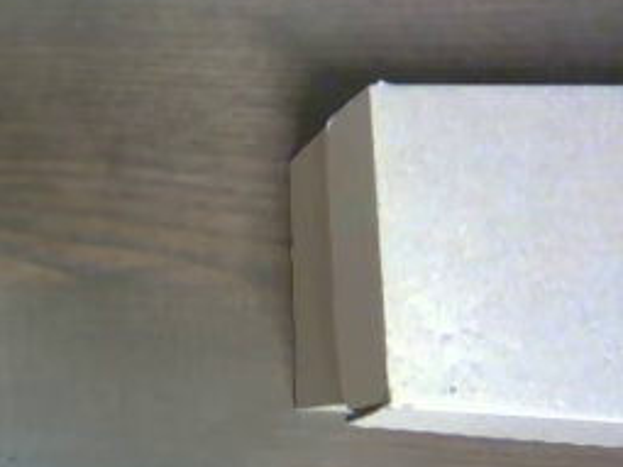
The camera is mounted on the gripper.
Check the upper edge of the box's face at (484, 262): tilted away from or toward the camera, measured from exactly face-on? Away from the camera.
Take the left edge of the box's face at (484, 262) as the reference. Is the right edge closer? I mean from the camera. No.
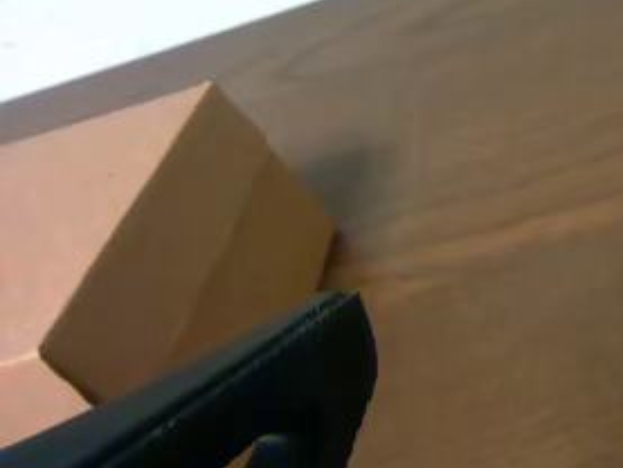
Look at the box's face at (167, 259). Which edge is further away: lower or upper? The upper edge.
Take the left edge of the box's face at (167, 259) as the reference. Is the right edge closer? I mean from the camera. No.
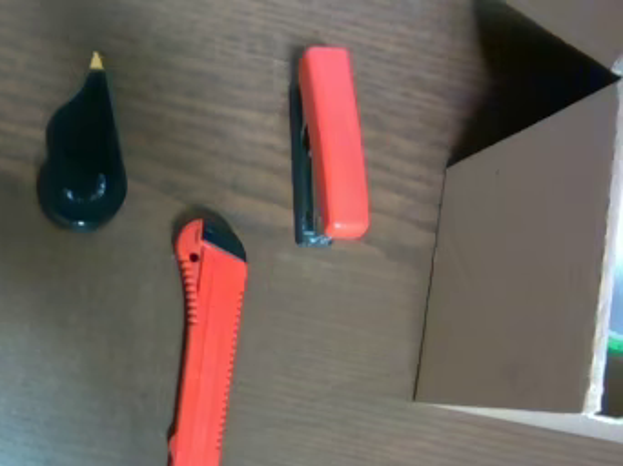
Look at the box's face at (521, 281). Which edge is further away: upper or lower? The upper edge.
